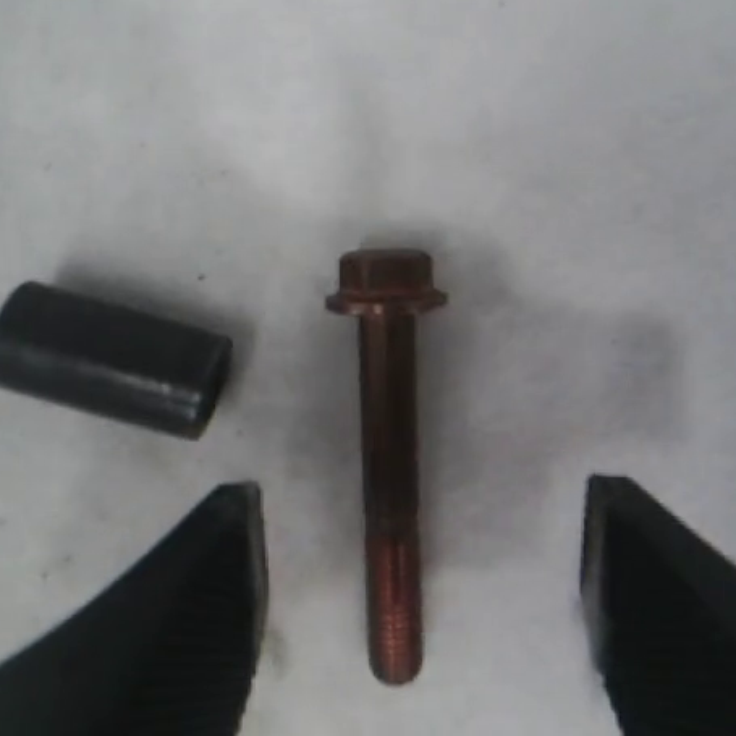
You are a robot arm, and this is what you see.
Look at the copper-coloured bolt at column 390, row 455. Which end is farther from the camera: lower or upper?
Lower.
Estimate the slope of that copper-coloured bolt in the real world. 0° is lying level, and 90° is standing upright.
2°.
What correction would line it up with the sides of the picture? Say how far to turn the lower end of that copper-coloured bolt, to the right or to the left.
Turn it left by 2°.
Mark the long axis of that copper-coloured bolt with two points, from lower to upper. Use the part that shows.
column 397, row 685 and column 384, row 248
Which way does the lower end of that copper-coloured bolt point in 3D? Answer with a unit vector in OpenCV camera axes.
[0.03, 0.98, 0.17]
